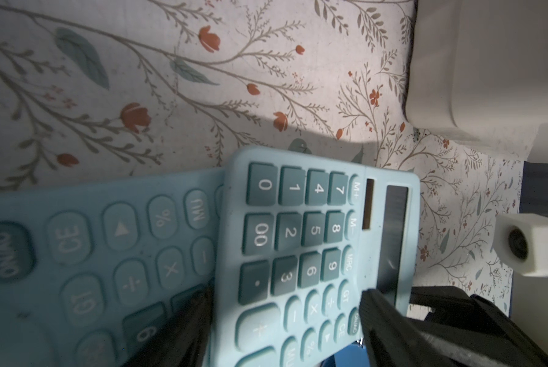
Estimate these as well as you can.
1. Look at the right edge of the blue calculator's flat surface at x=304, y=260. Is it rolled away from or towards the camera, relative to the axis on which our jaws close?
Away from the camera.
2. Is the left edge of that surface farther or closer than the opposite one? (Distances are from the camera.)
Closer.
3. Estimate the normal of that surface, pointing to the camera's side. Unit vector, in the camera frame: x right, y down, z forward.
x=0.45, y=0.06, z=-0.89
